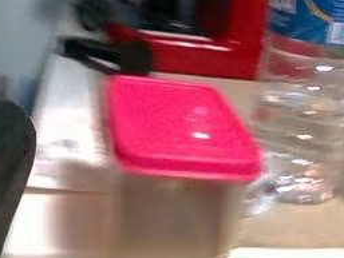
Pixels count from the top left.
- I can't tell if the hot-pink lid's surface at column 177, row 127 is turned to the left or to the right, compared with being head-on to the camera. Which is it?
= to the right
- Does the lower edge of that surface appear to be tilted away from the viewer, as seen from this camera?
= no
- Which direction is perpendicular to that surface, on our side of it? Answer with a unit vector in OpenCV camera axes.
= (0.16, -0.89, -0.44)
